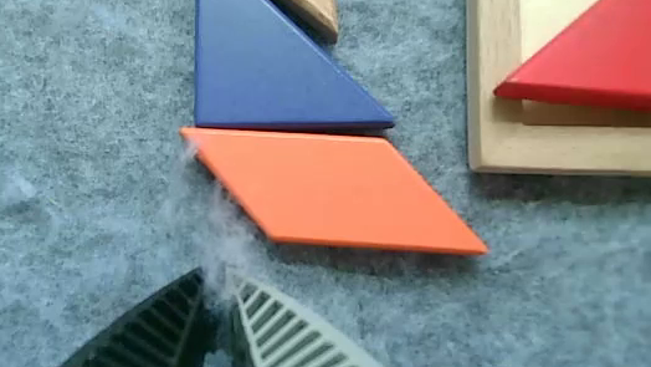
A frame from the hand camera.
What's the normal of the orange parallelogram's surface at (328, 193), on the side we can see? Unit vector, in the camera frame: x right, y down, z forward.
(0.08, -0.15, -0.99)
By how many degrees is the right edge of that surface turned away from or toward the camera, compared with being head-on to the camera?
5 degrees away from the camera
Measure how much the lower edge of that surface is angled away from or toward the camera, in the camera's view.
8 degrees toward the camera
